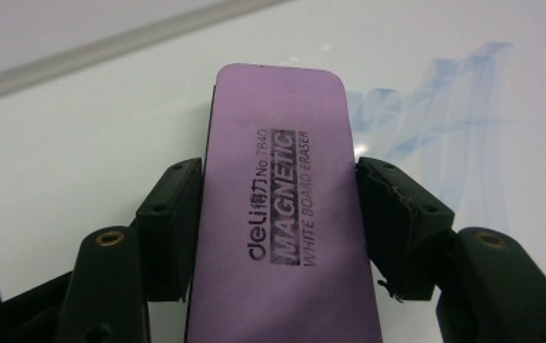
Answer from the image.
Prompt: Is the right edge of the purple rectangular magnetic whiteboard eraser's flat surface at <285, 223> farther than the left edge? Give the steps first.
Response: Normal (right, down, forward): x=0.13, y=-0.46, z=-0.88
Result: yes

